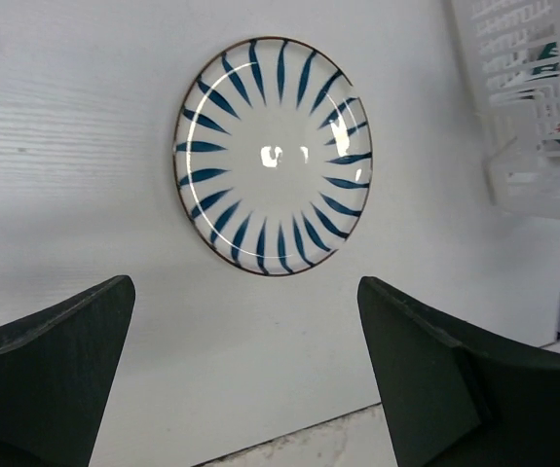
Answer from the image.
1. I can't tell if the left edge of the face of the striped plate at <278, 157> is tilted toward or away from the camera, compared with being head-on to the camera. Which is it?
Toward
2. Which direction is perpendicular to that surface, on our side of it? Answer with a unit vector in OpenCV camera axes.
(0.53, 0.11, -0.84)
